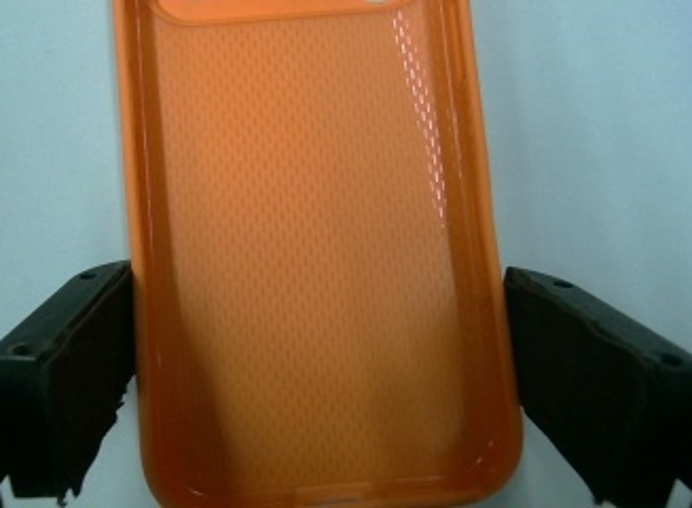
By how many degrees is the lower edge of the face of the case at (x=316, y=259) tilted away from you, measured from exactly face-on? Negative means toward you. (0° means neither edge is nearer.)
-4

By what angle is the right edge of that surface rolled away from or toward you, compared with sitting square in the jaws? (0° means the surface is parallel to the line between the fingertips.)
1 deg toward

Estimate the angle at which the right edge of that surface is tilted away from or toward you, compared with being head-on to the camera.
6 deg away

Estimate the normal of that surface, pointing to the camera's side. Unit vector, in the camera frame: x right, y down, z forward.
x=0.16, y=-0.08, z=-0.98

